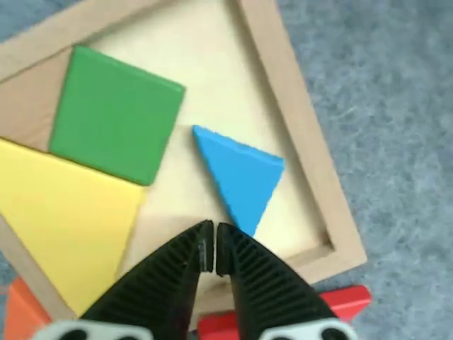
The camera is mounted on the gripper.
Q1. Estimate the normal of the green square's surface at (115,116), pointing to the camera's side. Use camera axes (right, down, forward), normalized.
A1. x=-0.02, y=0.26, z=-0.97

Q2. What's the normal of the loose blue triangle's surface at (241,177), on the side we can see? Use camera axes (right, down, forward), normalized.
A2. x=-0.03, y=0.31, z=-0.95

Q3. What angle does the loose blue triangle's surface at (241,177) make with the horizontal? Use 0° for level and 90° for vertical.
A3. 5 deg.

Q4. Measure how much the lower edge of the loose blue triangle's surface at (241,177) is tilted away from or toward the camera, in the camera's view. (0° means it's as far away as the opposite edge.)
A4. Away by 19 deg.

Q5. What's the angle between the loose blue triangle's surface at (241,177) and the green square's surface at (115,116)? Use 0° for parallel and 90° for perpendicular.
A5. 3 deg.

